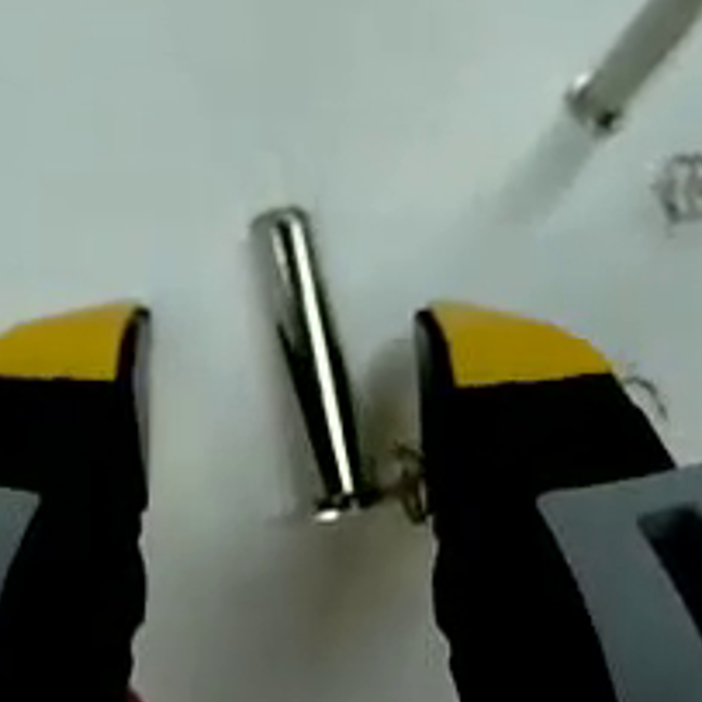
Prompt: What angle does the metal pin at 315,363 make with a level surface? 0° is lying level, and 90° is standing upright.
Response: 2°

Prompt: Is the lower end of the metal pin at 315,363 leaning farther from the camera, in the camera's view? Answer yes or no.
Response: No

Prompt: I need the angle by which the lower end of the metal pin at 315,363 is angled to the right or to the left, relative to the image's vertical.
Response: 13° to the right

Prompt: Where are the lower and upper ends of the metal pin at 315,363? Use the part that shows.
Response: 352,516 and 278,209

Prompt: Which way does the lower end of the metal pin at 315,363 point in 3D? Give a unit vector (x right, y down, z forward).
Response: (0.24, 0.95, -0.19)

